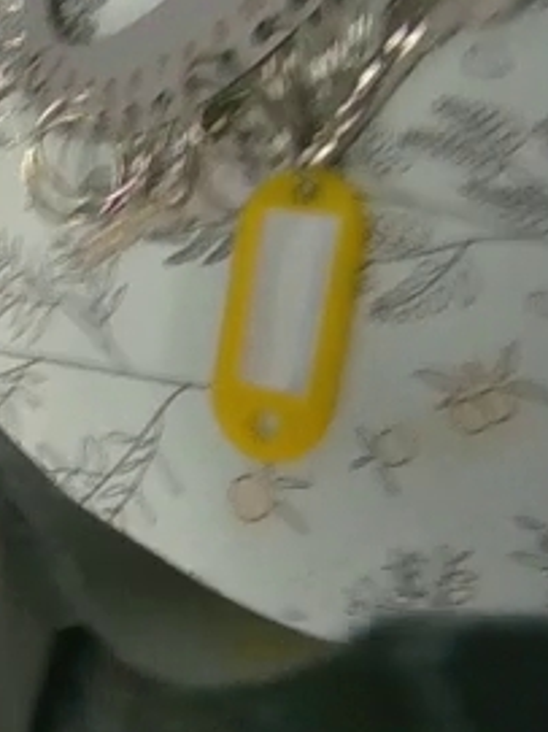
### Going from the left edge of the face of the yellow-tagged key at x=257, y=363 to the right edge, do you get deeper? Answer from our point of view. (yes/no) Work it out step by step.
Normal (right, down, forward): [-0.56, -0.03, -0.83]
Result: No.

